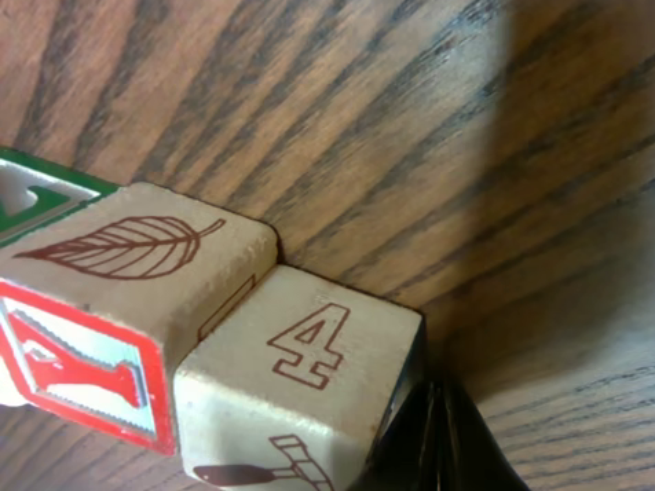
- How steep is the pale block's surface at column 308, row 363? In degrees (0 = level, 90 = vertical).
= 89°.
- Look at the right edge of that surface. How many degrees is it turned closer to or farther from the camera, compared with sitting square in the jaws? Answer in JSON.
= {"direction": "farther", "degrees": 14}
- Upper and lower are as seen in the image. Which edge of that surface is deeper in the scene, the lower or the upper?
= Upper.
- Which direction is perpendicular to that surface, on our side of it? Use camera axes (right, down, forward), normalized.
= (0.12, -0.82, -0.56)
